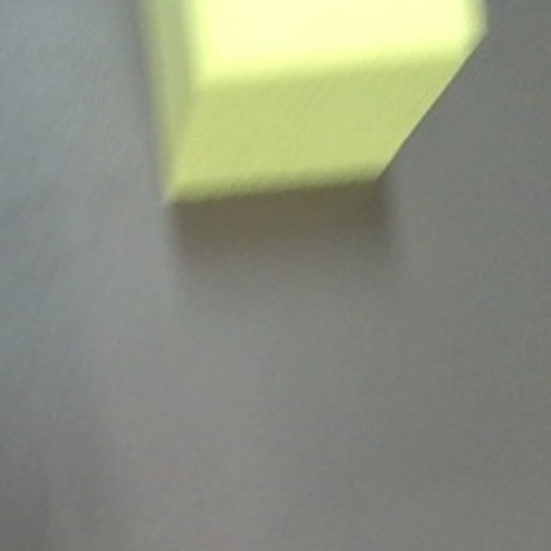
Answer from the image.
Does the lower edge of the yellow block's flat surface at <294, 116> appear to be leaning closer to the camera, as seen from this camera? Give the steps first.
Normal (right, down, forward): (0.13, 0.93, -0.34)
Result: No.
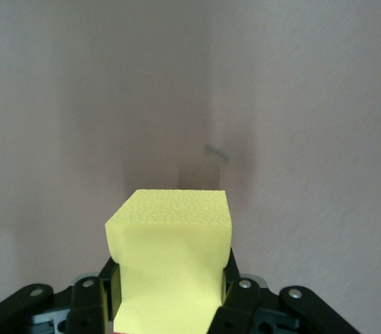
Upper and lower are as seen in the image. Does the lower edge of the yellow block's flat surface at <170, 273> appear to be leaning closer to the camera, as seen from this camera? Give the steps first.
Normal (right, down, forward): (-0.06, 0.25, -0.97)
Result: No.
